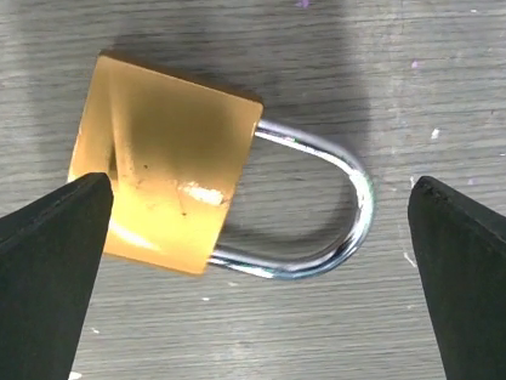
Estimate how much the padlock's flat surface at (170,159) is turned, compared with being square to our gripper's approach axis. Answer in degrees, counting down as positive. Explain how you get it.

Normal (right, down, forward): (0.02, 0.35, -0.94)
Fingers: (0.01, -0.84, 0.54)
Result: -37

